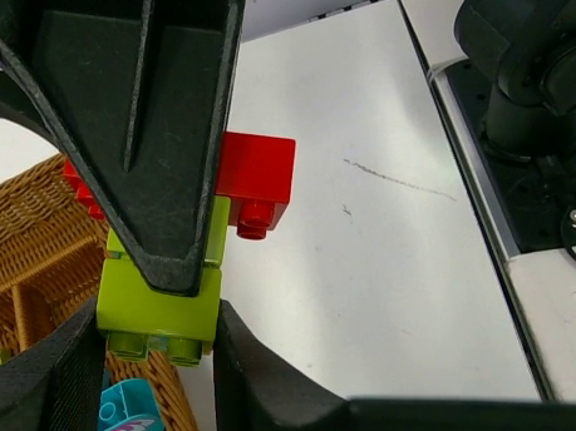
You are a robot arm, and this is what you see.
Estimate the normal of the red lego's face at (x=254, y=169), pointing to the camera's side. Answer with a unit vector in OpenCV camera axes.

(0.13, -0.24, -0.96)

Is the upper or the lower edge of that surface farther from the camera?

Upper.

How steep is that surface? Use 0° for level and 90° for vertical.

27 deg.

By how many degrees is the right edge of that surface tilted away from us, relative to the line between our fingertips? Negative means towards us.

-4

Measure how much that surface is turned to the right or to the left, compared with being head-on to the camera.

Right by 4 deg.

